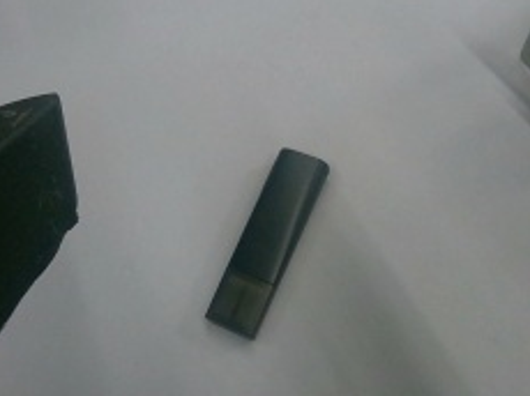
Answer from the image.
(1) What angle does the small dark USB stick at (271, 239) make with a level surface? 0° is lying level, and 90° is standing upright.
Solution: 2 deg
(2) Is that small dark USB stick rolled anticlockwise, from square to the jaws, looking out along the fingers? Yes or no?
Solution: No
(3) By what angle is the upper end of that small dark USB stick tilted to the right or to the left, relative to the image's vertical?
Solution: Right by 24 deg
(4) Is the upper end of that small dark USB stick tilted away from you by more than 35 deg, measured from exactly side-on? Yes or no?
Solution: No
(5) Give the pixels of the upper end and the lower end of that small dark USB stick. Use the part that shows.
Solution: (309, 154) and (229, 330)
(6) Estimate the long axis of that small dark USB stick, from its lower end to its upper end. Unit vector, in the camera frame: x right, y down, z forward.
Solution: (0.41, -0.85, 0.32)
